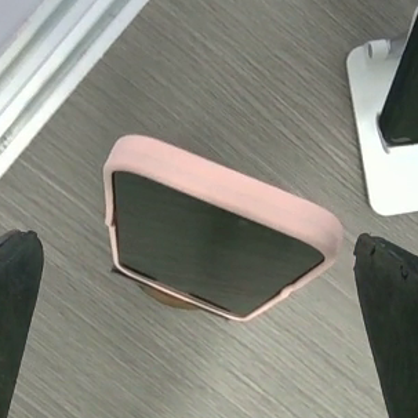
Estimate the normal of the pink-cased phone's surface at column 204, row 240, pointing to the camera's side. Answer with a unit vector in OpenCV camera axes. x=-0.36, y=0.87, z=-0.34
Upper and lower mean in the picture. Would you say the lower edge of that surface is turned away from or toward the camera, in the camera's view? away from the camera
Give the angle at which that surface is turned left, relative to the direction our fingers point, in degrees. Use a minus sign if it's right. 22
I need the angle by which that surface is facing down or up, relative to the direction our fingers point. down by 15°
